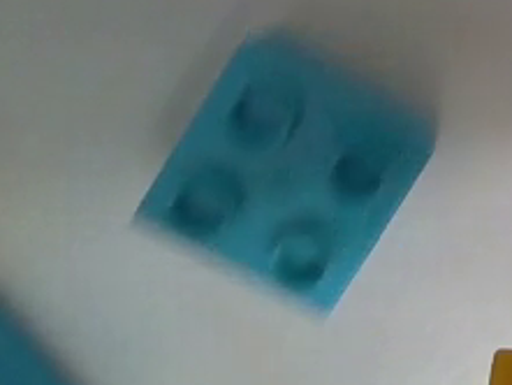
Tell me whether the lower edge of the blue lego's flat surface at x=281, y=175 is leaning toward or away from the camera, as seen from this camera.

Away from the camera.

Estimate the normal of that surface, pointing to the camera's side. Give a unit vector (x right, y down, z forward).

[-0.20, 0.25, -0.95]

